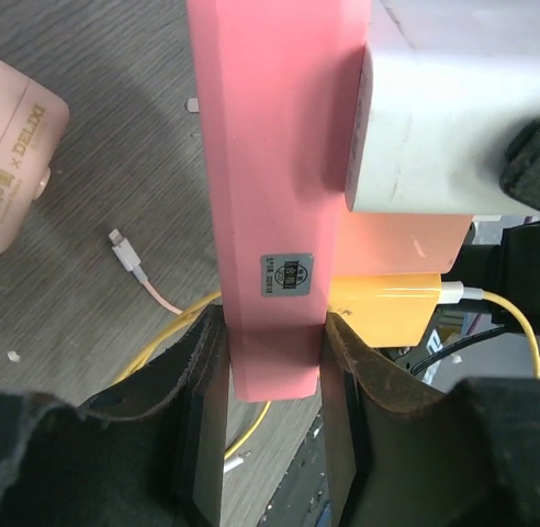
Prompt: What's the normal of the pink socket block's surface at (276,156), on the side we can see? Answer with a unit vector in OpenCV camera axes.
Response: x=0.03, y=0.71, z=-0.70

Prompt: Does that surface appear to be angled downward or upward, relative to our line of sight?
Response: Down.

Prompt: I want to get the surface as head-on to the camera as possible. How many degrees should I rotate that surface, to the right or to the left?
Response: Turn it left by 3°.

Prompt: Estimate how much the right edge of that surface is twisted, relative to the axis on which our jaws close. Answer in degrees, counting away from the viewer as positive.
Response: 3

